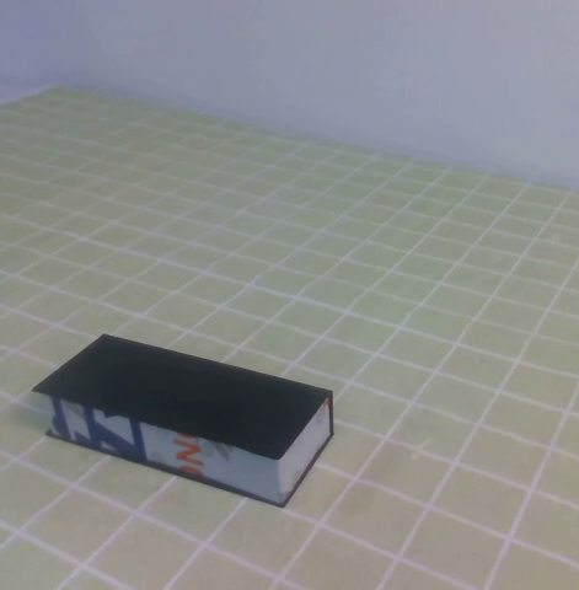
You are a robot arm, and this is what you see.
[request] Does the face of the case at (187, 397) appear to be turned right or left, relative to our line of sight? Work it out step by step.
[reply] Normal (right, down, forward): (-0.09, -0.83, -0.54)
Result: Left
